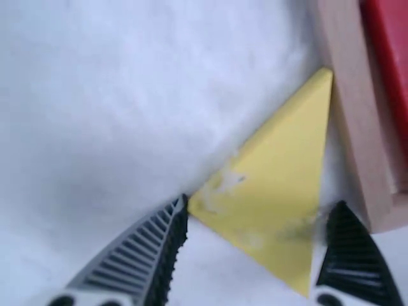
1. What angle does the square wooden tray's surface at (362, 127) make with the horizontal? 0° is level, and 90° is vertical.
2 deg
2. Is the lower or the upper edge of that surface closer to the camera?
Upper
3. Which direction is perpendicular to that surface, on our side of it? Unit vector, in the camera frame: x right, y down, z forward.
x=0.02, y=0.38, z=-0.93
